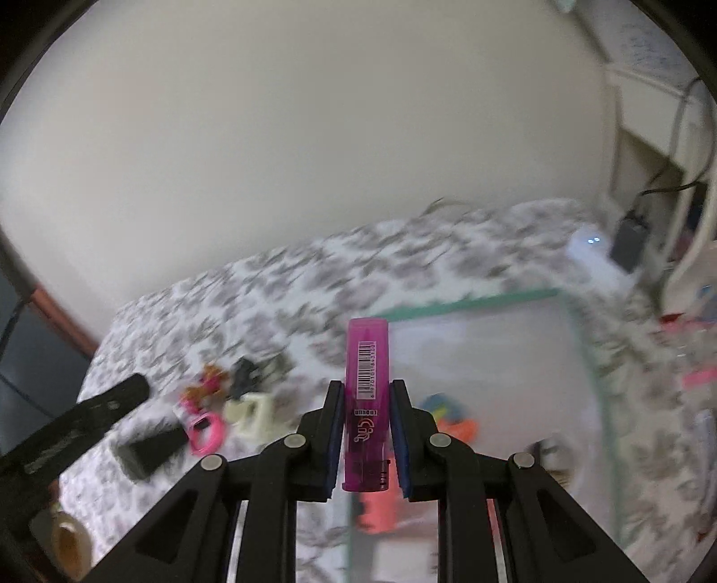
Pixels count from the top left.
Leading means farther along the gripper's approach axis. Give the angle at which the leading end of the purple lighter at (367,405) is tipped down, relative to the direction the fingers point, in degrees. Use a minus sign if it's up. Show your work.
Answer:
Ends: upper (369,318); lower (365,491)
Axis, lower to upper (right, down, forward): (0.03, -0.88, 0.47)
Fingers: (0.02, -0.17, 0.99)
Result: -52
